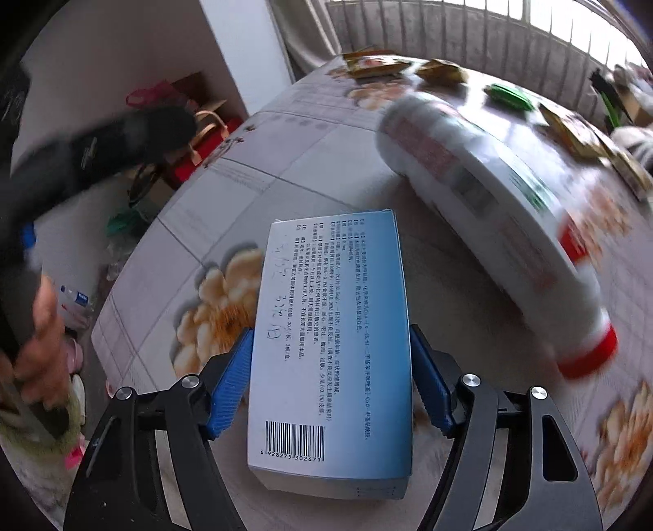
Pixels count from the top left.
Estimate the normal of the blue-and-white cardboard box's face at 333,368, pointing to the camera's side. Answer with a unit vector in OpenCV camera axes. x=-0.21, y=-0.53, z=-0.82
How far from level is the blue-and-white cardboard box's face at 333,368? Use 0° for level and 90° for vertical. 6°.
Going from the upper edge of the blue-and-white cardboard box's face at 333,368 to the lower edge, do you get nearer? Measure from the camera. Yes.
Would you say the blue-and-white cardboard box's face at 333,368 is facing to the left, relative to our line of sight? Yes.
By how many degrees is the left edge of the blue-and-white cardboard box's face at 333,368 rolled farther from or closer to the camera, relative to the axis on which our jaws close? Farther by 11°.
